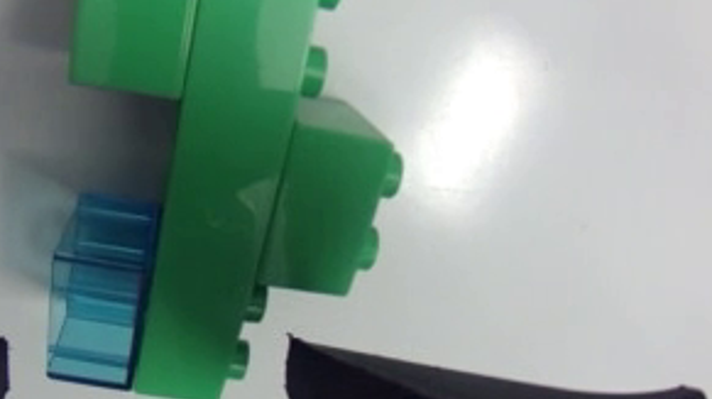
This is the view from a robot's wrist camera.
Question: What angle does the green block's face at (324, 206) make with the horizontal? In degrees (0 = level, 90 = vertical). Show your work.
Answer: Normal (right, down, forward): (0.27, 0.39, -0.88)
Up: (0.26, 0.39, -0.88)
Result: 1 degree

